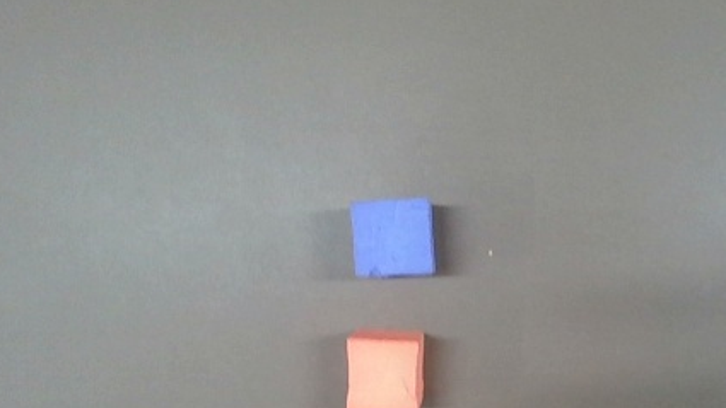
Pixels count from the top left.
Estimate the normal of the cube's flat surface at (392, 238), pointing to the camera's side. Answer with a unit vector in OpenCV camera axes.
x=-0.11, y=-0.02, z=-0.99
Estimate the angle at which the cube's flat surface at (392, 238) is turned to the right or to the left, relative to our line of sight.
4 deg to the left
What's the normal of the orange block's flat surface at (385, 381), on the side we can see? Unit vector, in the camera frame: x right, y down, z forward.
x=-0.16, y=-0.03, z=-0.99
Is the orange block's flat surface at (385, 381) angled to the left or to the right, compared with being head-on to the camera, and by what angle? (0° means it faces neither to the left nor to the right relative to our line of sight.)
8 deg to the left
